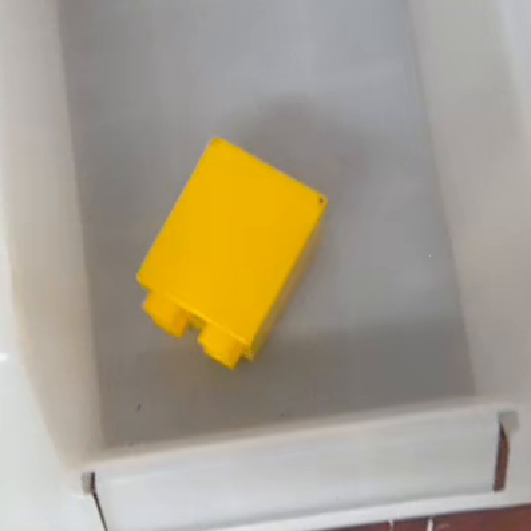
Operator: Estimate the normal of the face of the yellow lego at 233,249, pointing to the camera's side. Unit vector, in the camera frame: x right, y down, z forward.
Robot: (-0.03, -0.22, -0.97)
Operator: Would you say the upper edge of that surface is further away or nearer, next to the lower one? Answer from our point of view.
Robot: further away
